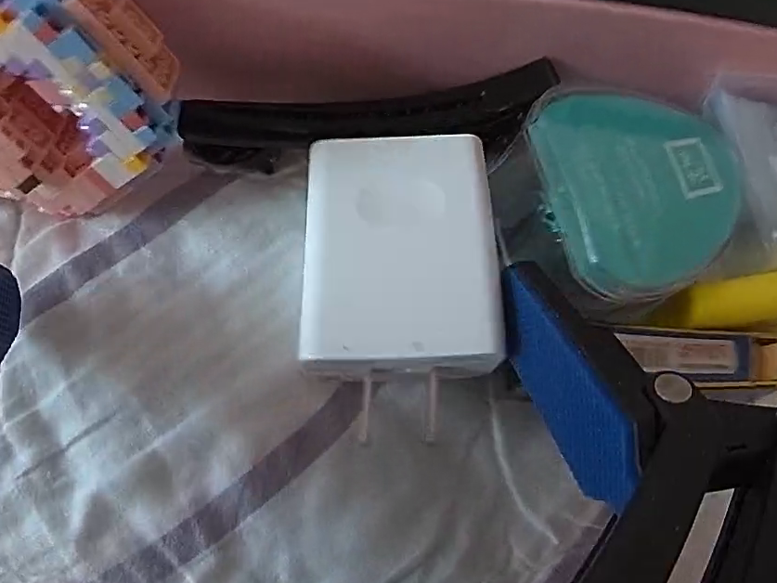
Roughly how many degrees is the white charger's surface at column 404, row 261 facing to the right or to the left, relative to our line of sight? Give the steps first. Normal (right, down, forward): x=0.07, y=-0.27, z=-0.96
Result: to the right by 6 degrees
